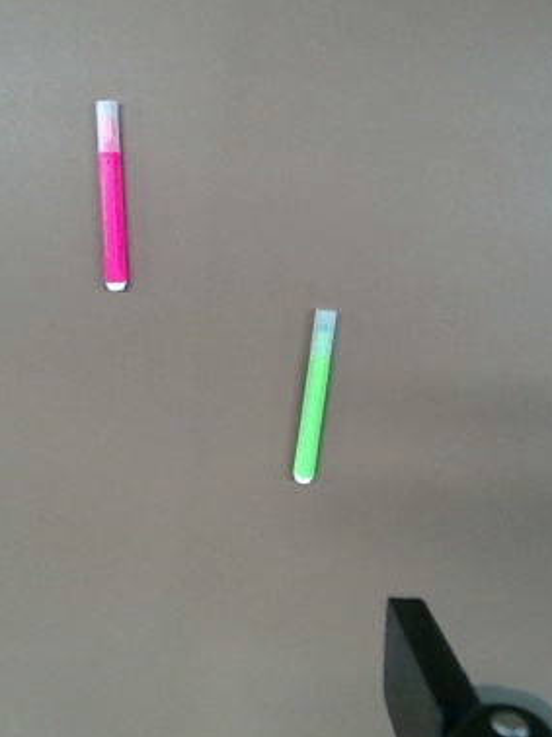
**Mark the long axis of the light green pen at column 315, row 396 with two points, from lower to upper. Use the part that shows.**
column 304, row 484 and column 326, row 308

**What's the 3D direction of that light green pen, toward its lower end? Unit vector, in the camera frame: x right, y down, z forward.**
(-0.11, 0.97, 0.20)

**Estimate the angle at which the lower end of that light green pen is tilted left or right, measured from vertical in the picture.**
7 degrees left

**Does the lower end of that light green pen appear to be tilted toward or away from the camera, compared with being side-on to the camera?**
Away

